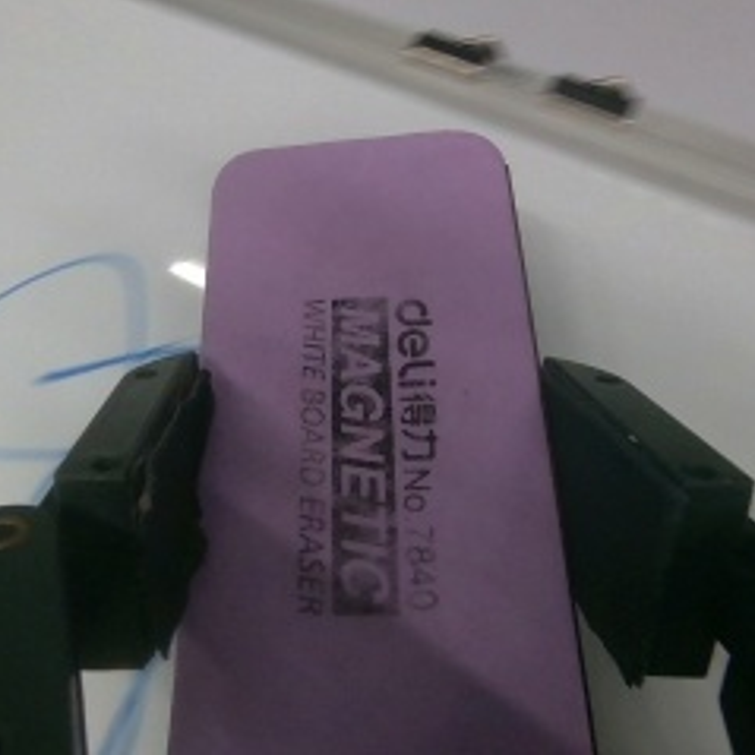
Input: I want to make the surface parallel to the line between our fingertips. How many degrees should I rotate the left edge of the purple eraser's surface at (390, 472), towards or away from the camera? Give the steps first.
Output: Normal (right, down, forward): (-0.02, -0.36, -0.93)
Line between the fingertips: (0.99, 0.01, 0.12)
Result: turn it towards the camera by 7°
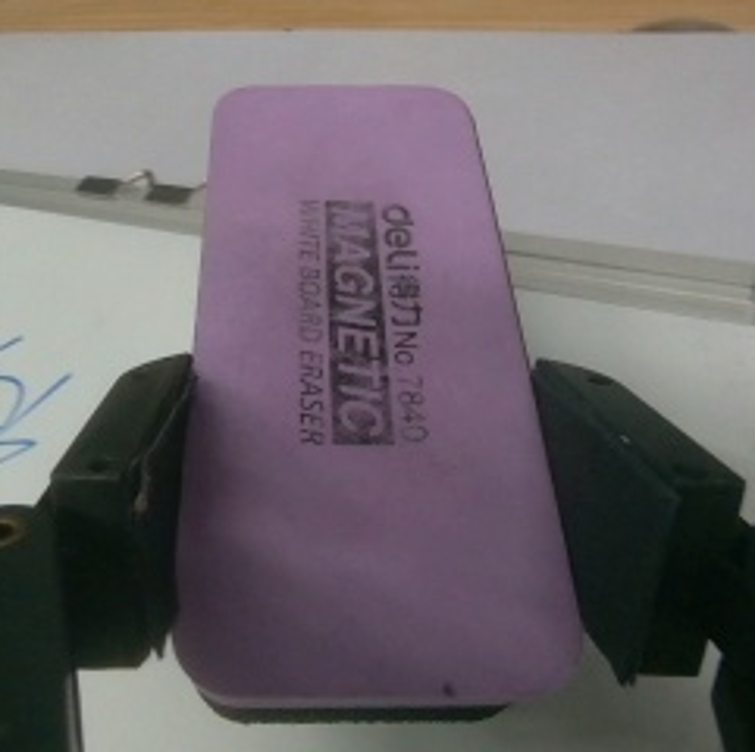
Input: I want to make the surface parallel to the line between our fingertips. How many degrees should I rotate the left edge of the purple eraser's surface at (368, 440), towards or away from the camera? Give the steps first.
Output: Normal (right, down, forward): (0.09, -0.47, -0.88)
Line between the fingertips: (0.99, 0.01, 0.13)
Result: turn it towards the camera by 2°
